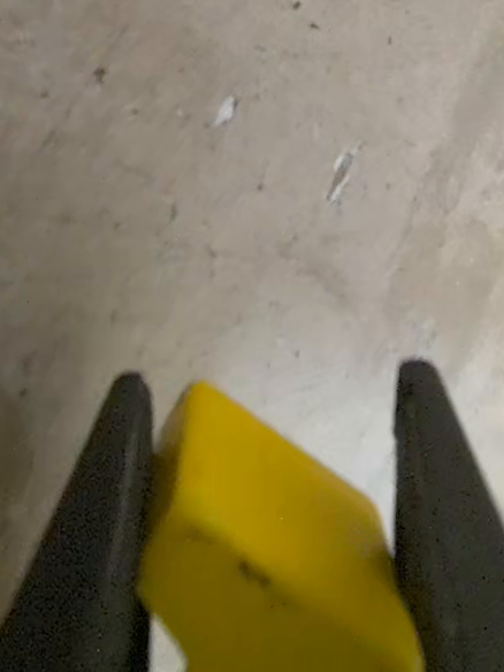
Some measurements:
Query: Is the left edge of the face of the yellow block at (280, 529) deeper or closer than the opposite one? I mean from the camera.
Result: Closer
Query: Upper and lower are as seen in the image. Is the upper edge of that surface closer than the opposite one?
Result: No
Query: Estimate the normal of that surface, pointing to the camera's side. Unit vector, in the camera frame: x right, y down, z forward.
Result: x=0.53, y=-0.75, z=-0.40
